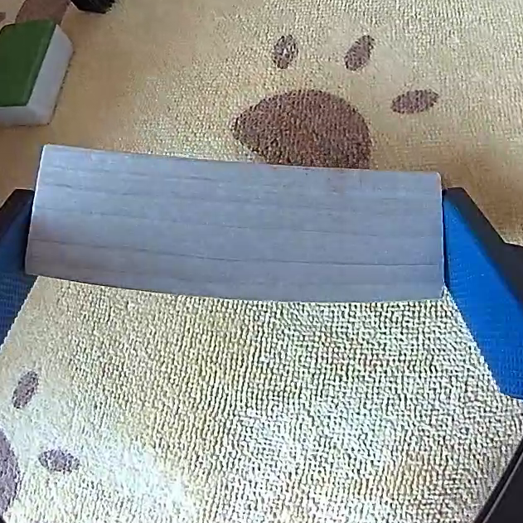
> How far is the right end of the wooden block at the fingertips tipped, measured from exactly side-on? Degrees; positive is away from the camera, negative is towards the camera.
1
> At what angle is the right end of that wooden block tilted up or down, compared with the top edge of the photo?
Down by 4°.
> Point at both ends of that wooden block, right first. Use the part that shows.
(444,236) and (30,208)
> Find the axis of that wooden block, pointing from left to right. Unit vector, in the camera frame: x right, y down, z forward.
[1.00, 0.06, 0.06]
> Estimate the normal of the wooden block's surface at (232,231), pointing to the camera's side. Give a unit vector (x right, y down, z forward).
[0.07, -0.05, -1.00]
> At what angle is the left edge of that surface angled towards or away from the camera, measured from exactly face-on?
Towards the camera by 1°.
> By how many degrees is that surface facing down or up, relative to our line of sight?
Up by 6°.
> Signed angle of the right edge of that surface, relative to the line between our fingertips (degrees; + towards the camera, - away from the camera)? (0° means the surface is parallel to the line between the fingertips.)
-1
